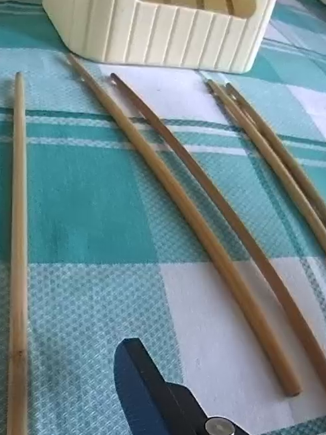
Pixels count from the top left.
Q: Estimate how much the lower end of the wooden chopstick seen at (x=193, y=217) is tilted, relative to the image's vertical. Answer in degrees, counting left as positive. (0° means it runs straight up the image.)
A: -34
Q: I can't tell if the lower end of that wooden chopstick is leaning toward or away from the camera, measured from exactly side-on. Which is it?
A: Toward the camera.
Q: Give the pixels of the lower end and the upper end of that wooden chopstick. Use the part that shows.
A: (x=295, y=395) and (x=67, y=55)
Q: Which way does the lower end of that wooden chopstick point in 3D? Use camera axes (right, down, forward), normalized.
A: [0.49, 0.74, -0.46]
